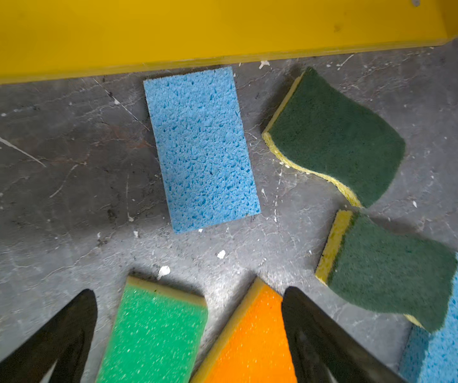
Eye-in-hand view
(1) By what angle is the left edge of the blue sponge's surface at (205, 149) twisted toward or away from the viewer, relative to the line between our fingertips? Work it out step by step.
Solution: Normal (right, down, forward): (0.28, 0.00, -0.96)
Line between the fingertips: (0.98, -0.01, 0.19)
Result: Toward by 6°
